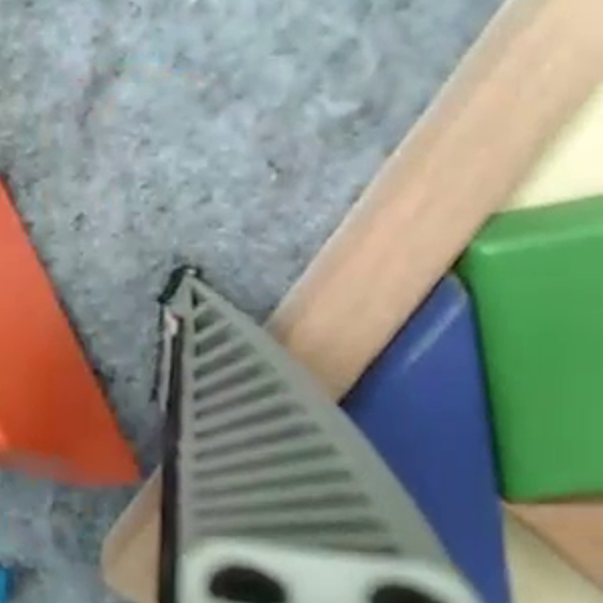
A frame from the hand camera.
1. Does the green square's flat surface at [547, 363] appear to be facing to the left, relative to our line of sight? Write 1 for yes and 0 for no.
0
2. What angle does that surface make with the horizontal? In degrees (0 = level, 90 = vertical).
1°
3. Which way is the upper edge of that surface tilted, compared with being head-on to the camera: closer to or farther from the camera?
Closer to the camera
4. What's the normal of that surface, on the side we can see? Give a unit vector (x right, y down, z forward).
[0.19, 0.41, -0.89]
